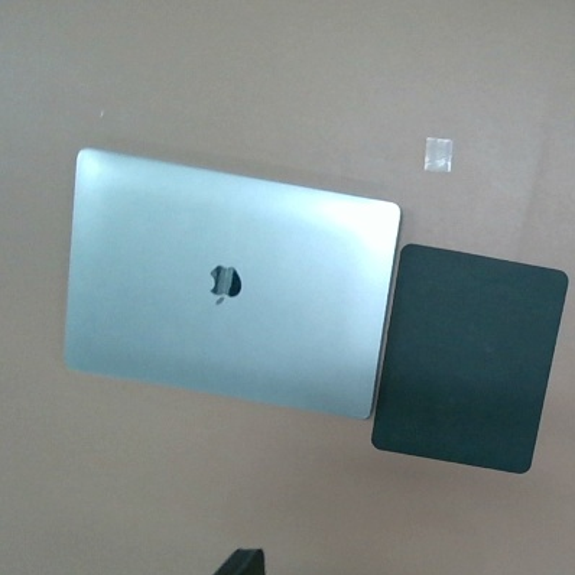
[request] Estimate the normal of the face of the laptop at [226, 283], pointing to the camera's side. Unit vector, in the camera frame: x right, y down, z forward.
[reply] x=-0.31, y=0.06, z=-0.95
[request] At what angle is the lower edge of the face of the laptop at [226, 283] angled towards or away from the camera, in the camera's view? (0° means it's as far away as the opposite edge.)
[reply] away from the camera by 4°
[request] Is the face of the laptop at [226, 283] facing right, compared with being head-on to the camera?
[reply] no
